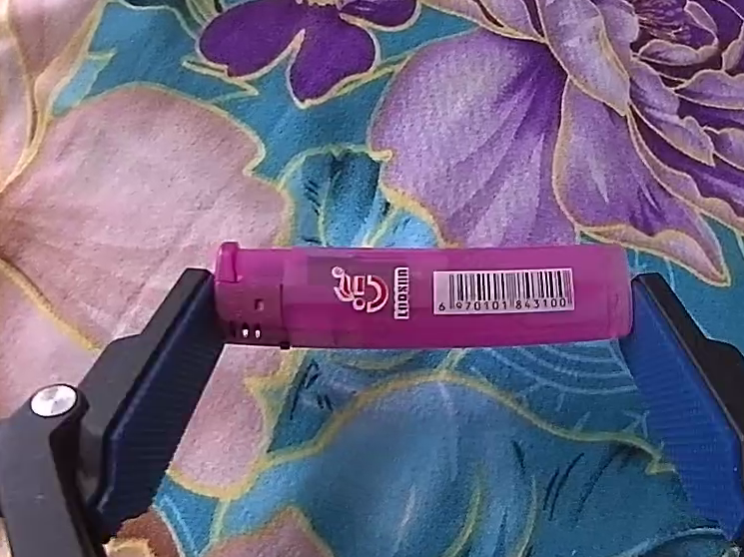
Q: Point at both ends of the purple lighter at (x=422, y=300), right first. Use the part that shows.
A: (x=630, y=286) and (x=214, y=299)
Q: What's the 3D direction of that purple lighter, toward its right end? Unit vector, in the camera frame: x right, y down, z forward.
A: (1.00, -0.02, -0.05)
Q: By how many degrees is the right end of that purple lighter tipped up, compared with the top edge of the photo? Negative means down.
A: 2
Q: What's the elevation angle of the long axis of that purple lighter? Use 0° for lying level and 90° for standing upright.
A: 4 degrees
